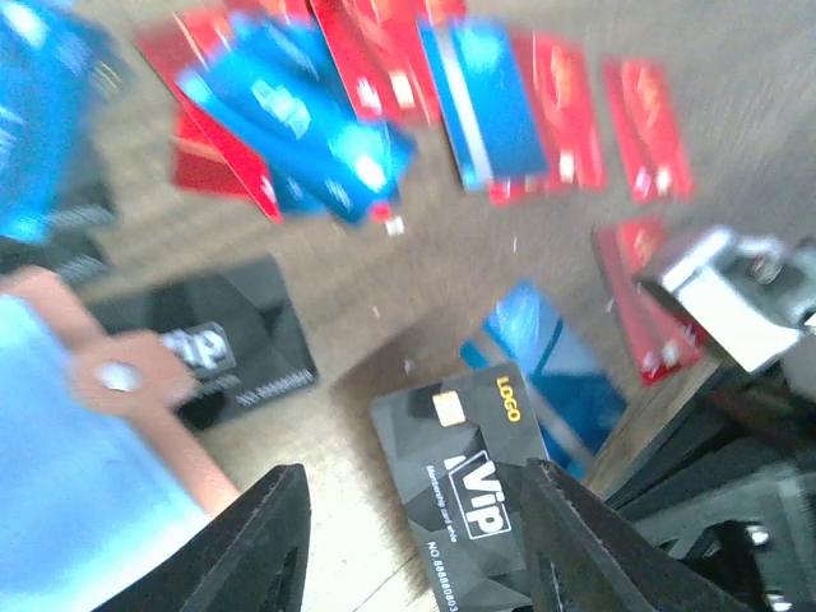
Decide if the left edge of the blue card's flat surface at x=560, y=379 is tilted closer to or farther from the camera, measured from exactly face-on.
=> Closer to the camera
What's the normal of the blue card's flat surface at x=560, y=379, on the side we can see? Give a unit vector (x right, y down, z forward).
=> [0.39, -0.18, -0.90]
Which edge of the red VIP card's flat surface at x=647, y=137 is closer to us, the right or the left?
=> The left edge
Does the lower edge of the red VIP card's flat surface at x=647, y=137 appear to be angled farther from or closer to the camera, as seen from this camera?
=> Closer to the camera
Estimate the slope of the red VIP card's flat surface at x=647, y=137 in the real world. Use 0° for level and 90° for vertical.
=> 0 deg
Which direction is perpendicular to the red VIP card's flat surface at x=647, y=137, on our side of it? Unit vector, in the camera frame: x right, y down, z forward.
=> [0.39, -0.18, -0.90]
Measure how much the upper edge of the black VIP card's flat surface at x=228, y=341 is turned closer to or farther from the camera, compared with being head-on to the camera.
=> 7 deg farther from the camera
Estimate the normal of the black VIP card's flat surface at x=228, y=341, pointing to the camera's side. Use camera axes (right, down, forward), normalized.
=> [0.39, -0.19, -0.90]
